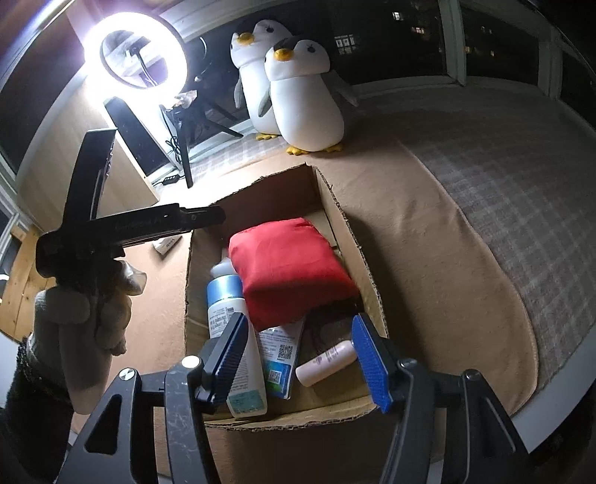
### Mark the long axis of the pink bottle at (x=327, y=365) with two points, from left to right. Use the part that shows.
(x=297, y=379) and (x=356, y=350)

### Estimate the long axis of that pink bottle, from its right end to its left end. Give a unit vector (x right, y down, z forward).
x=-0.88, y=0.48, z=-0.02

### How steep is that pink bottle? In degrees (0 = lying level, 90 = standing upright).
0 degrees

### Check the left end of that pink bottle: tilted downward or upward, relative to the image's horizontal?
Down

